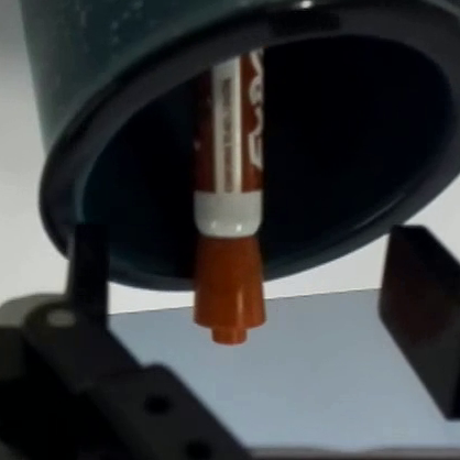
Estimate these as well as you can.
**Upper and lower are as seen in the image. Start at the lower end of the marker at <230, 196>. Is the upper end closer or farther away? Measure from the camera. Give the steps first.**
Ends: upper <232, 50>; lower <228, 344>
Axis, lower to upper (right, down, forward): x=0.02, y=-0.97, z=-0.24
Result: closer

